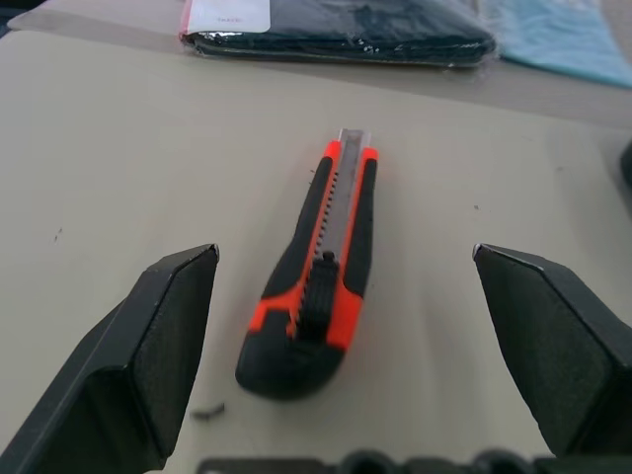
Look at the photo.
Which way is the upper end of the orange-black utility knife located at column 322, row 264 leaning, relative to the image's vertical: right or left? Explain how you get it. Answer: Ends: upper column 364, row 132; lower column 278, row 401
Result: Right.
